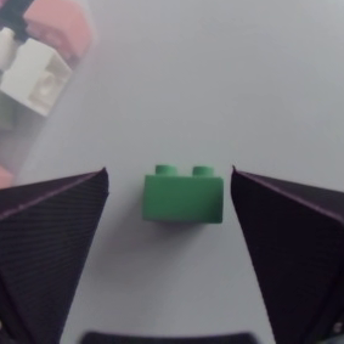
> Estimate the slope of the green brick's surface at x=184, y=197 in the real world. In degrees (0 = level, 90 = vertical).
1 degree.
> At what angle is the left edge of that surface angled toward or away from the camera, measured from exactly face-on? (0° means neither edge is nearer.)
1 degree away.
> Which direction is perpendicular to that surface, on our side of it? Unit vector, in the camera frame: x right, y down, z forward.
x=-0.06, y=-0.05, z=-1.00
